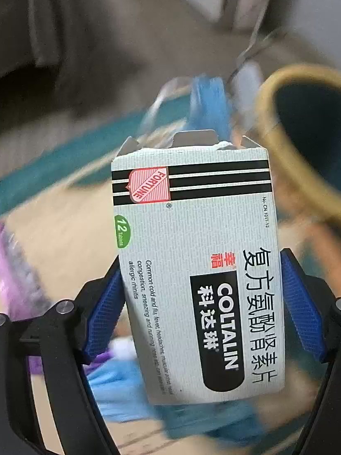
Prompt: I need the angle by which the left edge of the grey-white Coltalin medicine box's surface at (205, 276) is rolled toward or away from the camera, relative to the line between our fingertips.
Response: Toward the camera by 5 degrees

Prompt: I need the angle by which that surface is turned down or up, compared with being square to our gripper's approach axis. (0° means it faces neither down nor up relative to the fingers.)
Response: Up by 28 degrees

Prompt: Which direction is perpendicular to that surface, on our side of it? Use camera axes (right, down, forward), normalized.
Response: [-0.04, -0.08, -1.00]

